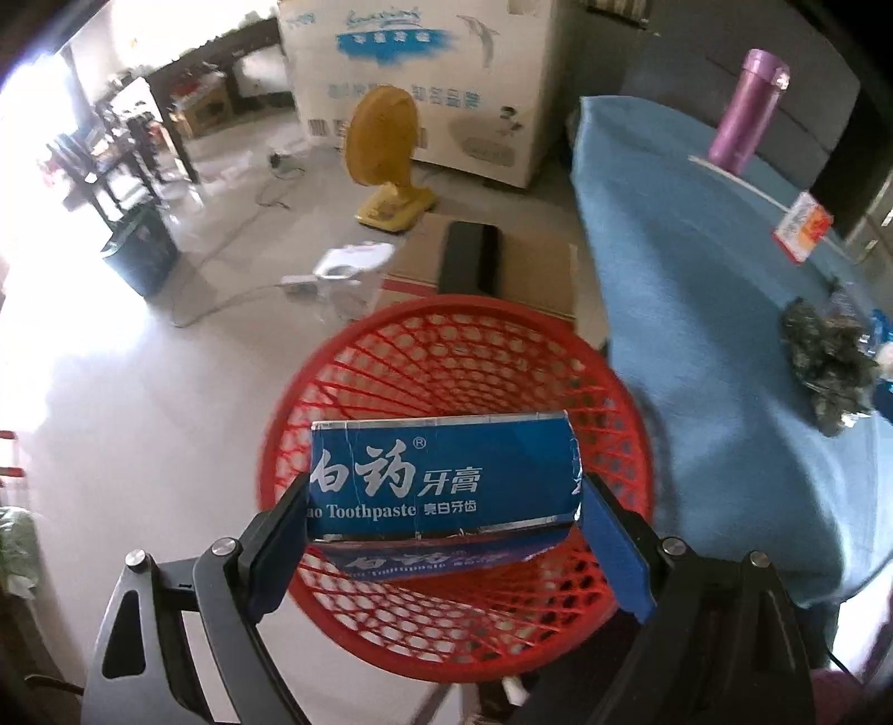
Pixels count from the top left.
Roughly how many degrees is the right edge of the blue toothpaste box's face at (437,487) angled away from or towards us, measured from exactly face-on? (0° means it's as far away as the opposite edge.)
away from us by 3 deg
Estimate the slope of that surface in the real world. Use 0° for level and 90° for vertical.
4 deg
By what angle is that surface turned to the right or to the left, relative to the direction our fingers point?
to the right by 4 deg
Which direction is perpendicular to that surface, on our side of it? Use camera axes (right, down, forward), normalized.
(0.08, -0.42, -0.90)
